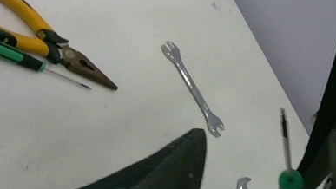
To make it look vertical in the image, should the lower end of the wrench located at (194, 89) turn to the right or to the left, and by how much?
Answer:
Turn it 31 degrees to the left.
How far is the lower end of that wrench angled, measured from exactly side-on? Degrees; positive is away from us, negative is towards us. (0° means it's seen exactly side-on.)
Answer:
-1
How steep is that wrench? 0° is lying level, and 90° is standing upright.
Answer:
0 degrees.
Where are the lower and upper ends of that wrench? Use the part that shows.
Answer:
(221, 135) and (165, 42)
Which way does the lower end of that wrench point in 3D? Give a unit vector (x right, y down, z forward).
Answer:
x=0.50, y=0.86, z=-0.05
